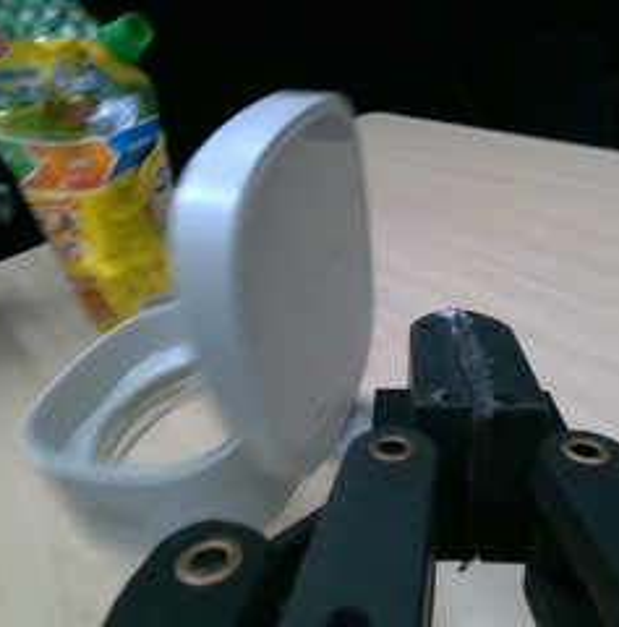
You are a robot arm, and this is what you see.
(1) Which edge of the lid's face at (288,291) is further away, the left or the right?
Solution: Right.
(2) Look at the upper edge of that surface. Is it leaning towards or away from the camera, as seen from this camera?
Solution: Towards.
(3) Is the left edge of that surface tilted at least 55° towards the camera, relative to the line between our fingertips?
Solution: Yes.
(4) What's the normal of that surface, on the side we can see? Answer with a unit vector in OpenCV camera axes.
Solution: [0.93, 0.12, -0.36]
